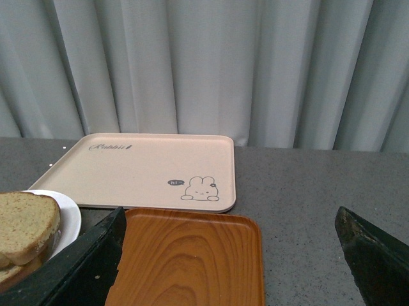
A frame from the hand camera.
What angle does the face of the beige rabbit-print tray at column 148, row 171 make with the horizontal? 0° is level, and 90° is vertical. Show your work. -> Normal (right, down, forward): [-0.01, -0.85, -0.53]
Up: [0.00, -0.86, -0.50]
Result: 2°
